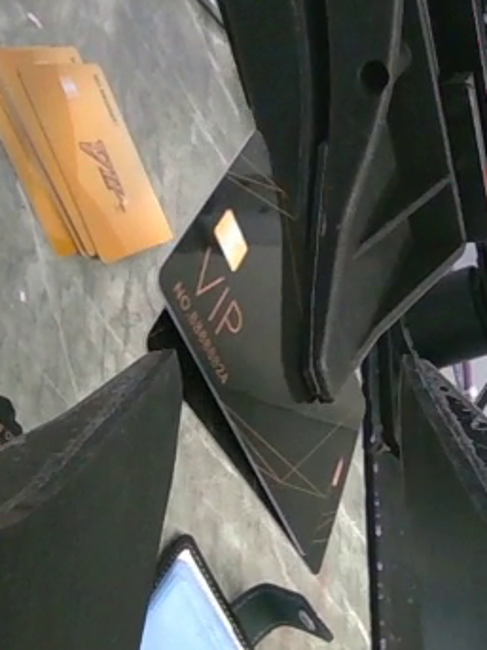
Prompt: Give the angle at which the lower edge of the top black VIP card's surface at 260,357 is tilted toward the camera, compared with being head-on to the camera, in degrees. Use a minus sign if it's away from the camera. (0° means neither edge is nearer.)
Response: 6

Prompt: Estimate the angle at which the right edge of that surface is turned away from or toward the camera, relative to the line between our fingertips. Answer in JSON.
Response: {"direction": "away", "degrees": 67}

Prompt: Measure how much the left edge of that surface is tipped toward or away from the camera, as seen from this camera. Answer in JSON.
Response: {"direction": "toward", "degrees": 63}

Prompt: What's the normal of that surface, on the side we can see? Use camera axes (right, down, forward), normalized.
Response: [0.88, -0.06, -0.47]

